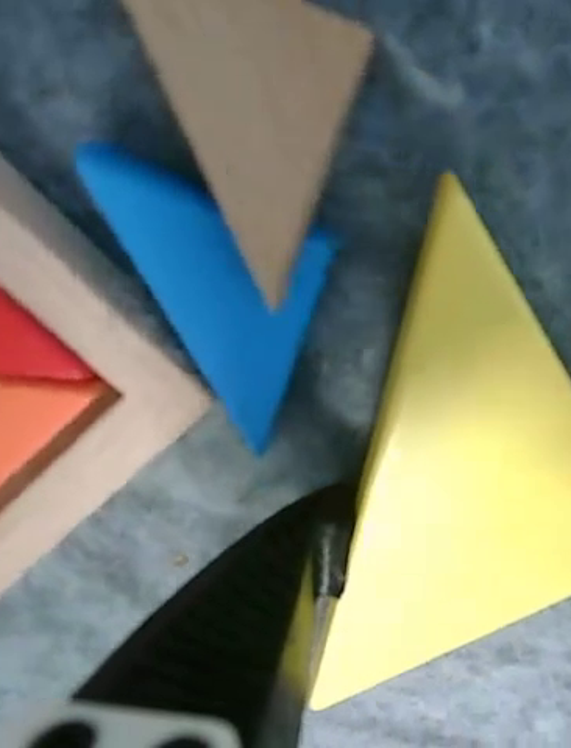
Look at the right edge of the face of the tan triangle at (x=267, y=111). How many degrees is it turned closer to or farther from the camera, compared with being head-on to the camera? 2° closer to the camera.
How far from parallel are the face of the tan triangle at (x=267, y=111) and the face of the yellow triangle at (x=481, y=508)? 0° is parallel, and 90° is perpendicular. 9°.
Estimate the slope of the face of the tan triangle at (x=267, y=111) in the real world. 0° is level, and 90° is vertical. 16°.
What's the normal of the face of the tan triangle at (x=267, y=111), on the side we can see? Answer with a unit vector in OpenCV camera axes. x=-0.01, y=0.37, z=-0.93
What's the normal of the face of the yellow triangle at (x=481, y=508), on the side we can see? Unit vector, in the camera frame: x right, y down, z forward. x=-0.14, y=0.45, z=-0.88
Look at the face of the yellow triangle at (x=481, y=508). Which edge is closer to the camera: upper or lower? The upper edge.
